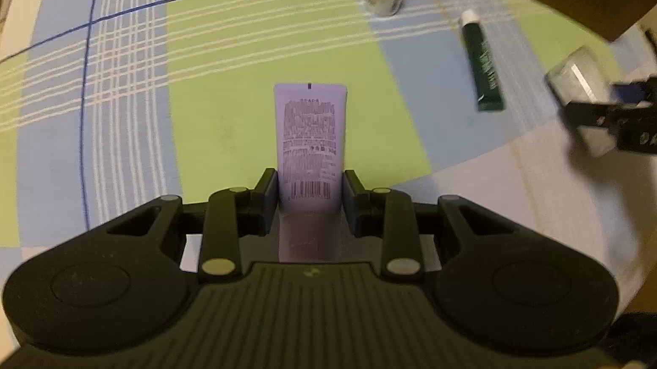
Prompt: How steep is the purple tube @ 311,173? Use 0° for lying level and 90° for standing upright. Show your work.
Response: Ends: lower 311,262; upper 310,83
Axis, upper to lower (right, down, forward): [0.00, 0.96, 0.29]
Up: [0.12, -0.12, -0.99]
Result: 24 degrees

